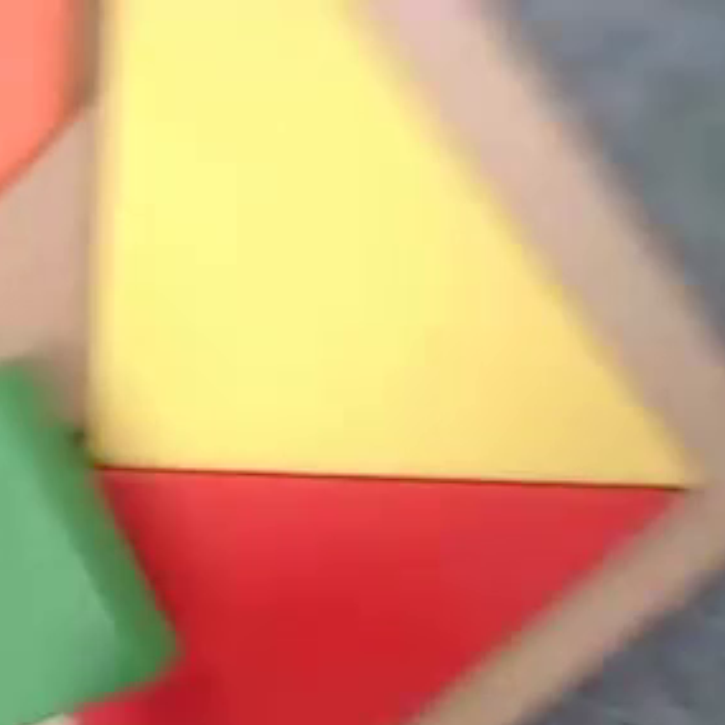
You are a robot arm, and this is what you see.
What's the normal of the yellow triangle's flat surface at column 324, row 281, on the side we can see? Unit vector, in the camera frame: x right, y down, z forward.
[0.21, 0.08, -0.97]

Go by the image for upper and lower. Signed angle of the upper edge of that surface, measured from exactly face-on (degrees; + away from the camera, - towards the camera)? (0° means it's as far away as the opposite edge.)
-1

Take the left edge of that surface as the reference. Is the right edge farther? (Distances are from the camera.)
Yes.

